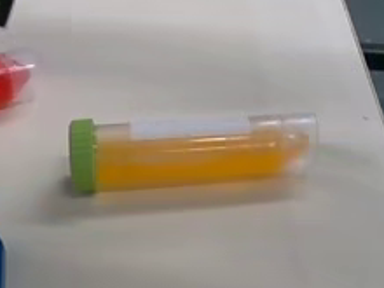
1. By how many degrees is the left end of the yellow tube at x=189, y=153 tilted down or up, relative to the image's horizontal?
down by 3°
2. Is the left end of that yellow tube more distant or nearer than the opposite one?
nearer
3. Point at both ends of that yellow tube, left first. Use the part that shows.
x=70, y=160 and x=316, y=146
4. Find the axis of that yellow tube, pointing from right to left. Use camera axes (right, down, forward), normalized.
(-0.99, 0.04, -0.14)
